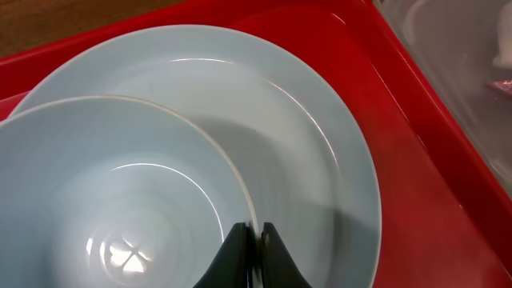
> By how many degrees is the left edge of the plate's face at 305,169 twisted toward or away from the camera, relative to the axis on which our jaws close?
toward the camera by 1 degree
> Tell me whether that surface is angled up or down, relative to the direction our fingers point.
up
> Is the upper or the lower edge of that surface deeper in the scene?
the upper edge
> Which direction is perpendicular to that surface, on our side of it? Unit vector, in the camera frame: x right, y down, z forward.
x=0.02, y=-0.26, z=-0.96
